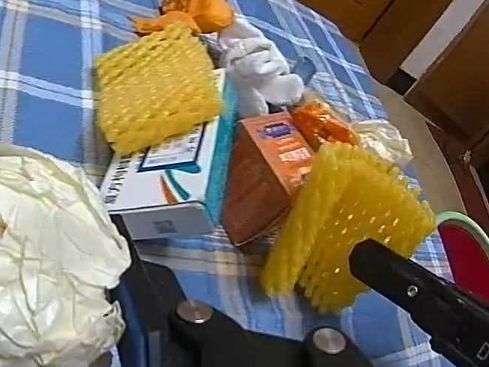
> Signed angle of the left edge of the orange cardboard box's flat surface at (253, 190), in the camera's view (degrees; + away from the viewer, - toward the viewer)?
35
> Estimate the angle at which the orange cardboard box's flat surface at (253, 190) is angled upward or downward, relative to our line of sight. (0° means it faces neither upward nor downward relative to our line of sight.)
down by 17°
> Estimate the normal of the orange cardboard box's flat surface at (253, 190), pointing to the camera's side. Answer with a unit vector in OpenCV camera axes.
x=-0.57, y=0.23, z=-0.79
